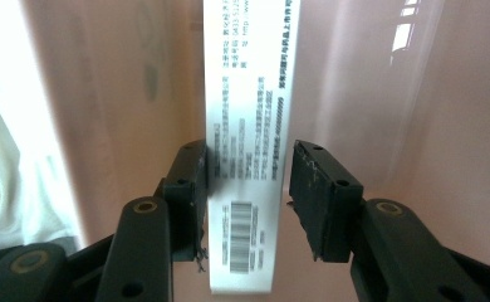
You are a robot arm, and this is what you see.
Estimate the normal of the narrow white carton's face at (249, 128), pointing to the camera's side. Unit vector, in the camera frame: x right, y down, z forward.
x=0.02, y=0.31, z=-0.95
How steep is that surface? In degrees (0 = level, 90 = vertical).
11 degrees
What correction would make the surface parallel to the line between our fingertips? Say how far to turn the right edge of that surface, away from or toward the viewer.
turn it 4 degrees away from the viewer
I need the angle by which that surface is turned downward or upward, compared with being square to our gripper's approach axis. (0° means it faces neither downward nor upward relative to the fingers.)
0 degrees
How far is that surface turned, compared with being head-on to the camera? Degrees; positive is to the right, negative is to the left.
2
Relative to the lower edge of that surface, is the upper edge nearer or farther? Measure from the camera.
nearer
